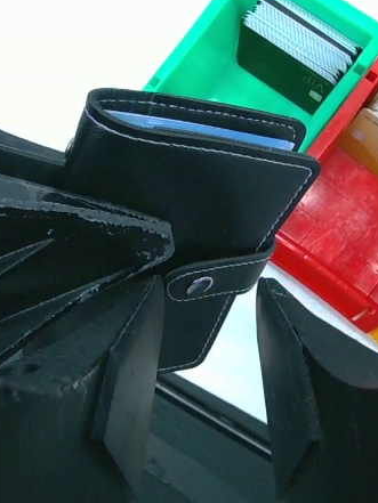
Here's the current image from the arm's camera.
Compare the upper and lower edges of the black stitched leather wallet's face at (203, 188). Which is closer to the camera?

Upper

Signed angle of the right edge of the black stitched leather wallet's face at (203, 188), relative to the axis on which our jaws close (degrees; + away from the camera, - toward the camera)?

21

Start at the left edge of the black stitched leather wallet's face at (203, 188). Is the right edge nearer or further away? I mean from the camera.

Further away

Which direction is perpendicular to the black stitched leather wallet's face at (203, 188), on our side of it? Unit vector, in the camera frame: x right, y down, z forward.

(0.32, 0.71, -0.62)

